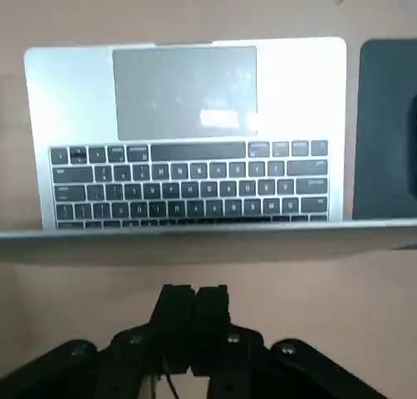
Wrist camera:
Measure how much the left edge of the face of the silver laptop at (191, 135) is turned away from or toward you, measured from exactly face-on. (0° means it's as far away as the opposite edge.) 5 deg away
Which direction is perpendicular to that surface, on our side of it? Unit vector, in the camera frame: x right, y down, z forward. x=-0.03, y=0.13, z=-0.99
